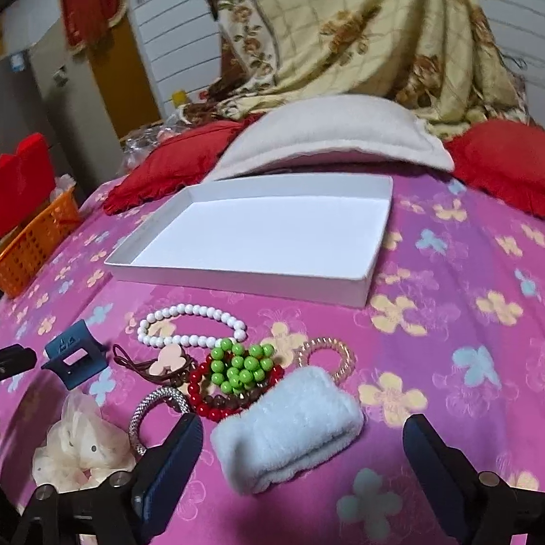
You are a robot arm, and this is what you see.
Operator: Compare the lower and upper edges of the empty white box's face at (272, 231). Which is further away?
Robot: Upper
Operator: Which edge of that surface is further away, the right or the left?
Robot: Left
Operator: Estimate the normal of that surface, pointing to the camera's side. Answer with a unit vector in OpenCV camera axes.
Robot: (-0.24, -0.75, -0.61)
